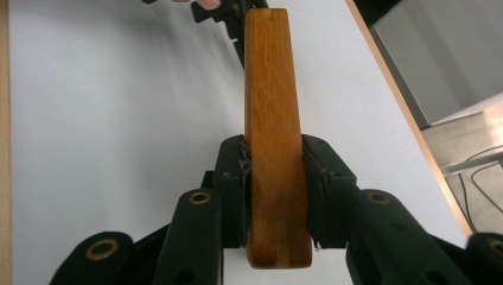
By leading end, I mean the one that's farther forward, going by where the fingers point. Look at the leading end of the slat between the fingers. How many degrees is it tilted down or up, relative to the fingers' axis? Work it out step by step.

Ends: upper (265, 7); lower (283, 268)
Axis, lower to upper (right, down, forward): x=-0.04, y=-0.96, z=0.27
Fingers: x=-0.01, y=-0.31, z=0.95
Result: 56 degrees up

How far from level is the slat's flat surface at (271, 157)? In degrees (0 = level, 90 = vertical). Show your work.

Normal (right, down, forward): x=0.08, y=-0.27, z=-0.96
Up: x=0.42, y=-0.36, z=-0.83
Result: 22 degrees

